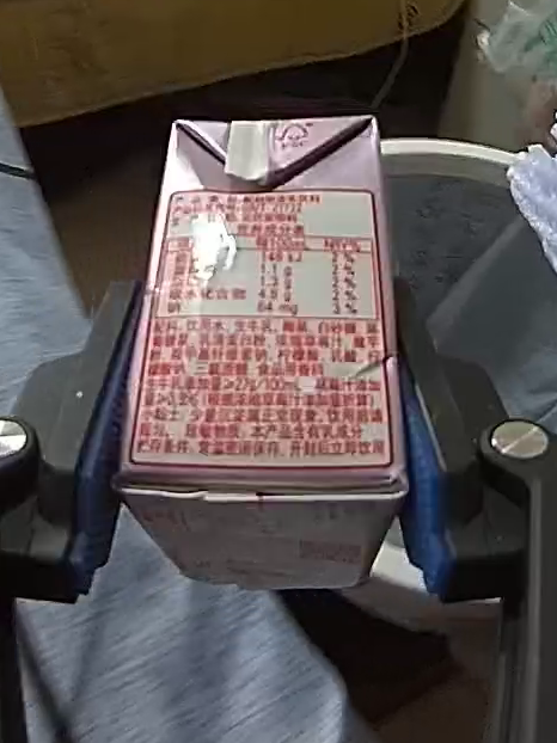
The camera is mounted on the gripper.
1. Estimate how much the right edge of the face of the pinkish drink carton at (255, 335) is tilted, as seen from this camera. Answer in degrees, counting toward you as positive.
4
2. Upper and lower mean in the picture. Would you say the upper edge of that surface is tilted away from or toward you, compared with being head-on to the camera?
Away.
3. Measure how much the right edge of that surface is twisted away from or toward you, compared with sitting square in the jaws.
4° toward.
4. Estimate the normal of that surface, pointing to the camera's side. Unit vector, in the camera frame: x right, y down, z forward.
[-0.03, -0.47, -0.88]
